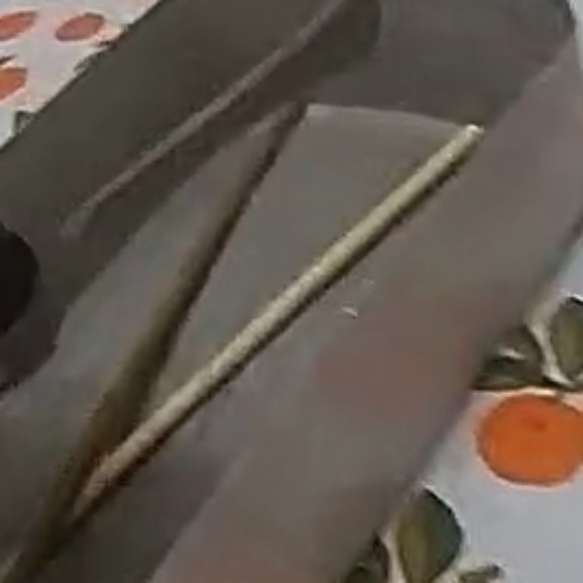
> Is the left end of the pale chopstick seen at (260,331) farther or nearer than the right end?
nearer
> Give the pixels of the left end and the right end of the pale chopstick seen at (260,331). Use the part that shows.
(46,538) and (482,131)
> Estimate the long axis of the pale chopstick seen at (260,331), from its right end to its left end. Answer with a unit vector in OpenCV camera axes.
[-0.69, 0.62, -0.38]
